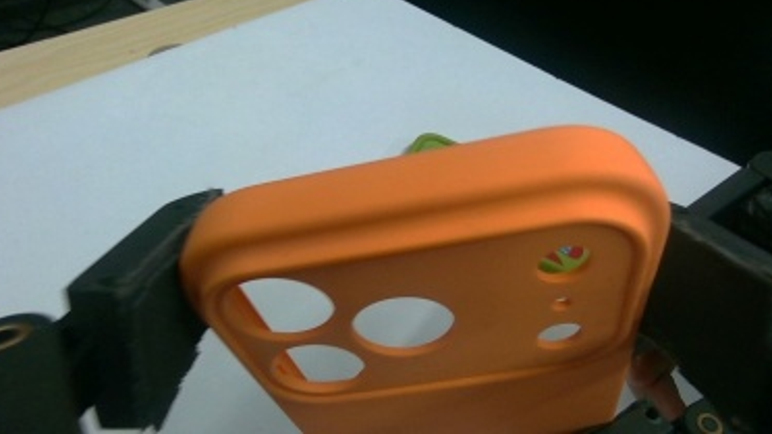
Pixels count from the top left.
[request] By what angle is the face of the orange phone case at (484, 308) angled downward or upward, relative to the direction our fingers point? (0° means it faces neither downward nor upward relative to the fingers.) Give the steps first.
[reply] Normal (right, down, forward): (0.03, 0.68, -0.73)
Fingers: (-0.01, -0.37, 0.93)
Result: 21 deg down
